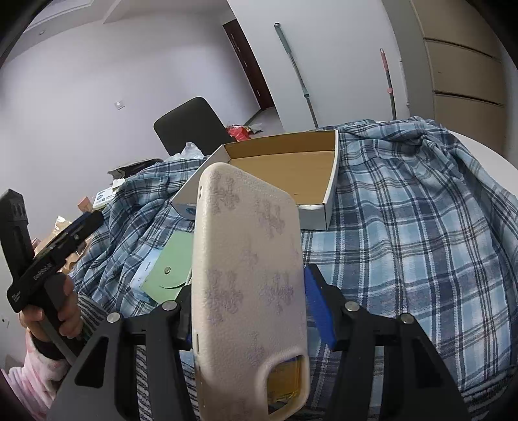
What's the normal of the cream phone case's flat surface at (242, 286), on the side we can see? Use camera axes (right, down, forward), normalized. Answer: [0.65, -0.35, -0.68]
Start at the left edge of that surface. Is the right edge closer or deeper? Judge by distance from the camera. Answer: Deeper.
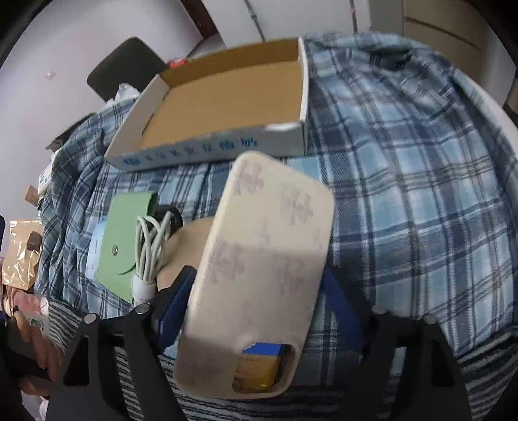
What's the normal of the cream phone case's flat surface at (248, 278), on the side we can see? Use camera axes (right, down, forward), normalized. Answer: [0.37, -0.17, -0.91]
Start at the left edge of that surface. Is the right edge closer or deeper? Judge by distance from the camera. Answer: Deeper.
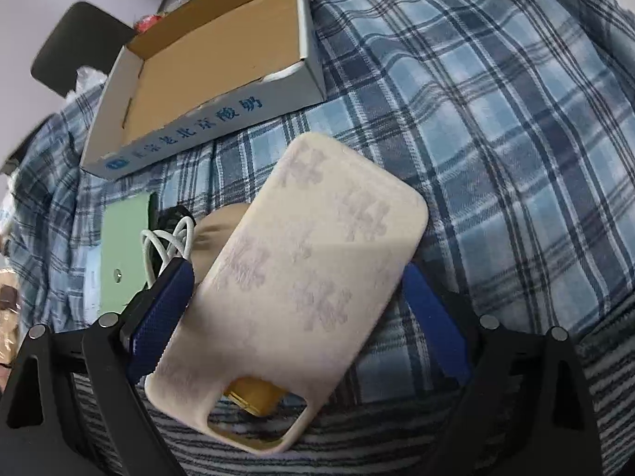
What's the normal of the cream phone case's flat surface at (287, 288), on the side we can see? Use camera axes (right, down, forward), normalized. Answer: [0.15, -0.07, -0.99]
